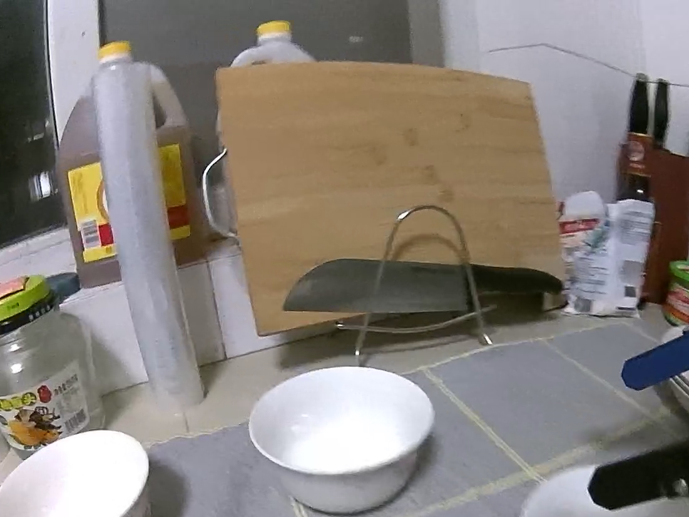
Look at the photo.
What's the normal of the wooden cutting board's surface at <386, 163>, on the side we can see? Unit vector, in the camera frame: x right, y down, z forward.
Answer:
(0.34, -0.11, -0.94)
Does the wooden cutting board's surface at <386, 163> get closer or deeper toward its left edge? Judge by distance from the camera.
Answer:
closer
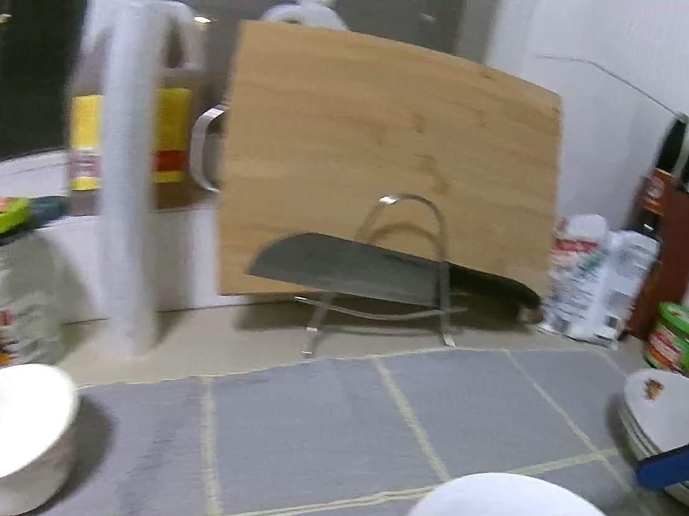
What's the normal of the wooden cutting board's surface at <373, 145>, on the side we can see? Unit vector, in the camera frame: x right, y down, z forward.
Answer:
(0.32, 0.03, -0.95)
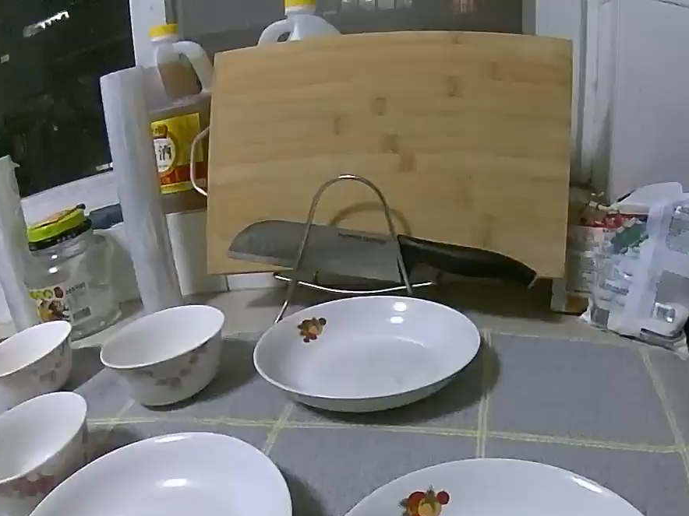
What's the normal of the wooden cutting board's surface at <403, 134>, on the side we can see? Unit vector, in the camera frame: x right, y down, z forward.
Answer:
(-0.23, -0.01, -0.97)
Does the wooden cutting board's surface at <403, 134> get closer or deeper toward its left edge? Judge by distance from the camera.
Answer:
deeper
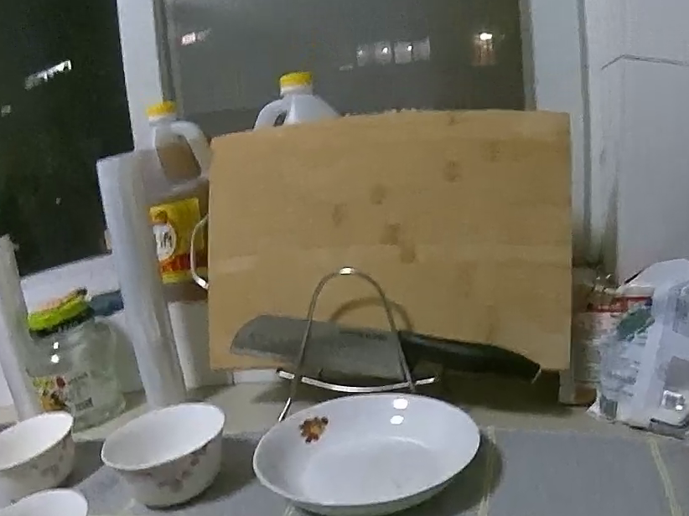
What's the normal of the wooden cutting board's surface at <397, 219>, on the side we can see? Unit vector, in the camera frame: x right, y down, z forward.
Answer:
(-0.27, -0.12, -0.96)
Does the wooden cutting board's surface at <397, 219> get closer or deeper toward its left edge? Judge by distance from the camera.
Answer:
deeper
